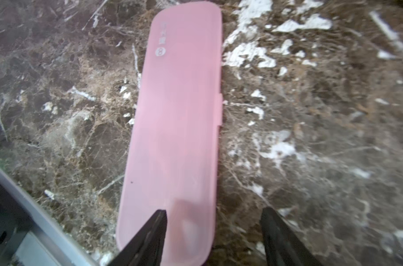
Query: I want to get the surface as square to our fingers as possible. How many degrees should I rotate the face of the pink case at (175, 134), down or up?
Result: turn it down by 41 degrees
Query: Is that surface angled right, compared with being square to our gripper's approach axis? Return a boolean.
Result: false
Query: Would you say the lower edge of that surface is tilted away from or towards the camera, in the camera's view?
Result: towards
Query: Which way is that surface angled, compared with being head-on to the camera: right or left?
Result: left
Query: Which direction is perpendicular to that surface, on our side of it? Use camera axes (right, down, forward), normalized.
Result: [-0.26, -0.25, -0.93]
